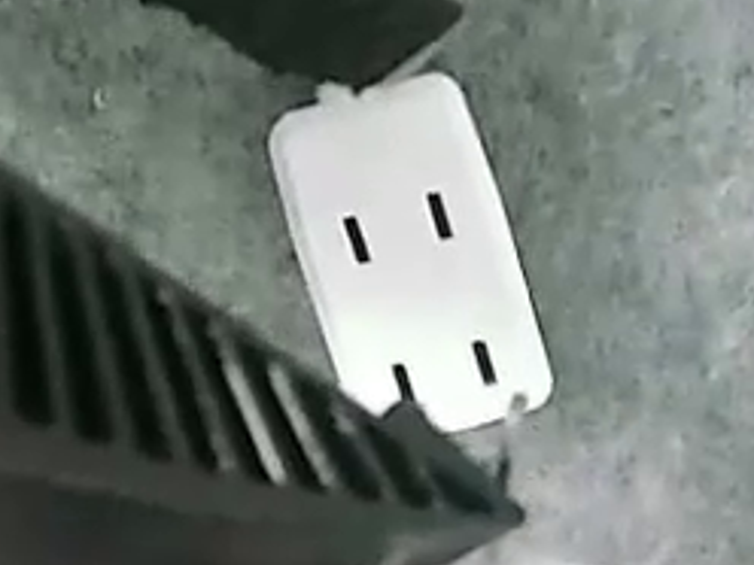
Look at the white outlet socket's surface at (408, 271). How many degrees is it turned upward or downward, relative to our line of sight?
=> 11° down.
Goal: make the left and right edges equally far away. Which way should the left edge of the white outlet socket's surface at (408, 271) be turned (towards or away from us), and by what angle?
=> 0°.
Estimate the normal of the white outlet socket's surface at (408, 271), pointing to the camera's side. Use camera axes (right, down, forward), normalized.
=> [-0.02, 0.19, -0.98]
